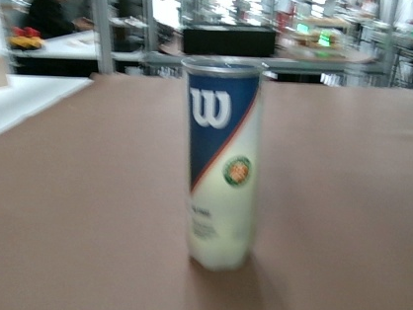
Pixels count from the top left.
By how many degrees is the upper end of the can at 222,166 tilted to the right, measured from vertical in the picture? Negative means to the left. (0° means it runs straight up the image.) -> 1
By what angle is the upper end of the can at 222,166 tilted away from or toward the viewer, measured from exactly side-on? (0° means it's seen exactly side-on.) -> Toward by 26 degrees.
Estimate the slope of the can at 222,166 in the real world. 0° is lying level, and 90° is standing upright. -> 89 degrees.
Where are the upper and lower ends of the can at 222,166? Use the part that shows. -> 224,58 and 221,270
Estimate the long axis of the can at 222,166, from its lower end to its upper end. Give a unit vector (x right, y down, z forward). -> [-0.01, -0.93, -0.38]
